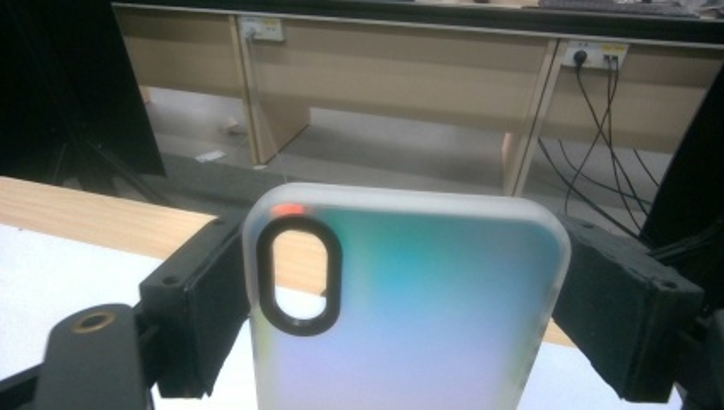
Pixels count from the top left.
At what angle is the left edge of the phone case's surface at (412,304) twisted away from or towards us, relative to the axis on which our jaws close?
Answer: 1° away
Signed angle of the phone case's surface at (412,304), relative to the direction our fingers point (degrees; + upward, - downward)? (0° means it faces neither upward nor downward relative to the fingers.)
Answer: -3
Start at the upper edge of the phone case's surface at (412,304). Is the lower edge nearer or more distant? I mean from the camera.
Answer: More distant
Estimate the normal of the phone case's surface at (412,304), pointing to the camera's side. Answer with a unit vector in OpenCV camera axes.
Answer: [-0.01, 0.36, -0.93]
